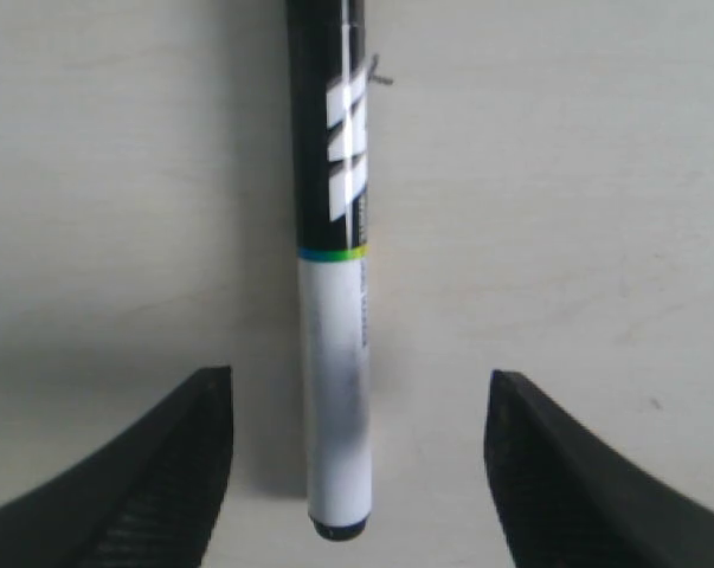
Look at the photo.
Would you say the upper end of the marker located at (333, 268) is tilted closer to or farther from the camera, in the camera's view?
closer
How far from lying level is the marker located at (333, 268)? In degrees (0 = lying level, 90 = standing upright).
1 deg
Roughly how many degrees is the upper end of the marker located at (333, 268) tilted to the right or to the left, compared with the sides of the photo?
left by 2 deg
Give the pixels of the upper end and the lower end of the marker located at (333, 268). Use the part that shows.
(326, 0) and (341, 540)
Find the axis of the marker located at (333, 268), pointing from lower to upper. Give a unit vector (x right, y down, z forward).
(-0.01, -0.94, -0.35)
